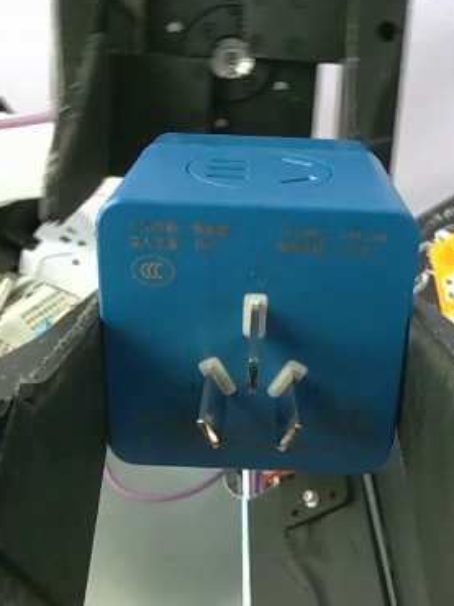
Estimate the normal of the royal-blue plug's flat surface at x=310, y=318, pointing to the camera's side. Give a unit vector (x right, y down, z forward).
(-0.09, 0.37, -0.92)

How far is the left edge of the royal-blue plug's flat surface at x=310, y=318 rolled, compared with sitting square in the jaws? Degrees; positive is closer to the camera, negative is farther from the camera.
-2

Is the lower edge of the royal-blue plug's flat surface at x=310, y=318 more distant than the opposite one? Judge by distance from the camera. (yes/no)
yes

